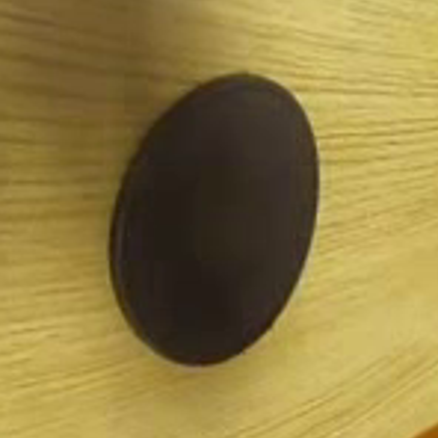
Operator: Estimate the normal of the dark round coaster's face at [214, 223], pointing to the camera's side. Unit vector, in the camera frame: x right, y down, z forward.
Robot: (0.74, 0.27, -0.61)
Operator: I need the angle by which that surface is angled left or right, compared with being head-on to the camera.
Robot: Right by 50 degrees.
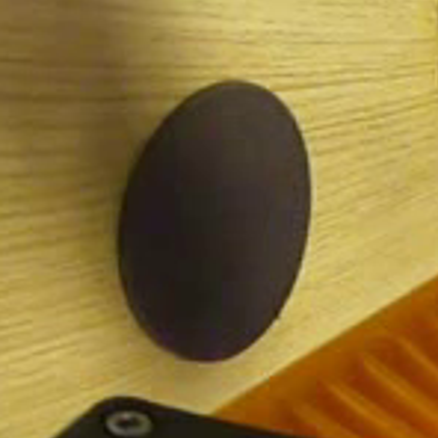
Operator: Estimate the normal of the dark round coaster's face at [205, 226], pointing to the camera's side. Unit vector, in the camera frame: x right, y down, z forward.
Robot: (0.78, 0.21, -0.59)
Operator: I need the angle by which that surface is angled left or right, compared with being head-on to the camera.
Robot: Right by 52 degrees.
